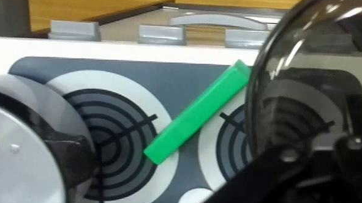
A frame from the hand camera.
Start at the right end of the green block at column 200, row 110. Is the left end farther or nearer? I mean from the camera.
farther
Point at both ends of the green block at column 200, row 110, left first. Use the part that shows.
column 149, row 158 and column 248, row 66
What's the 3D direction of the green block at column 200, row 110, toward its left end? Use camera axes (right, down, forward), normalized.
(-0.67, 0.67, 0.32)
